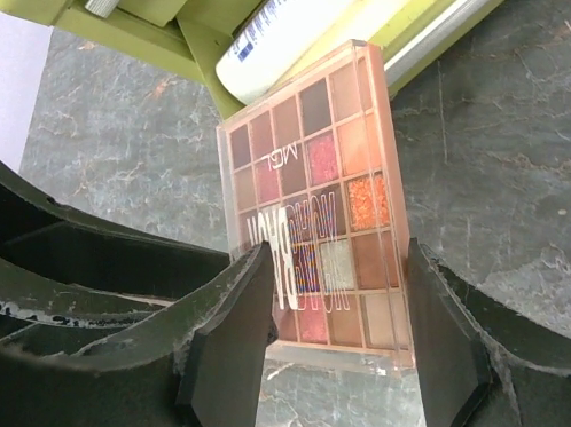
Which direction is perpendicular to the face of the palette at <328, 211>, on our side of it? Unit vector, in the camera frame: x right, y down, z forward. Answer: (-0.78, 0.00, -0.63)
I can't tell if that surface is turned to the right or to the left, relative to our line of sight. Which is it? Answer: to the left
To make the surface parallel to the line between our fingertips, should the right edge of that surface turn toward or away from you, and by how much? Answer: turn it 45° away from me
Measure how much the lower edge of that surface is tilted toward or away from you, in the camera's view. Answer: 0°
